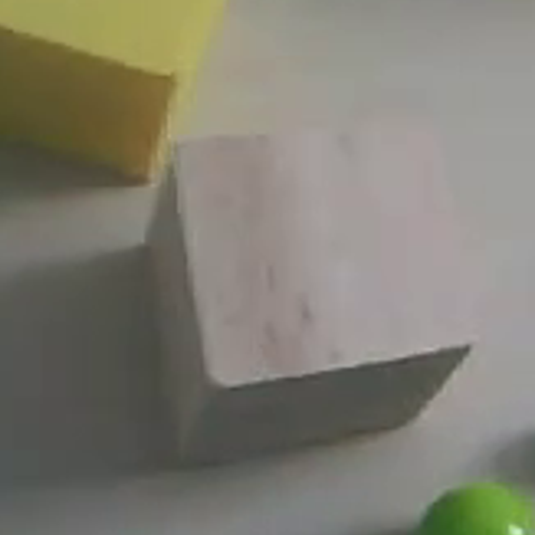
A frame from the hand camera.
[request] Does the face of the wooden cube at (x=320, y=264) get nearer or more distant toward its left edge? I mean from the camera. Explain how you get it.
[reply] Normal (right, down, forward): (0.14, -0.37, -0.92)
Result: nearer
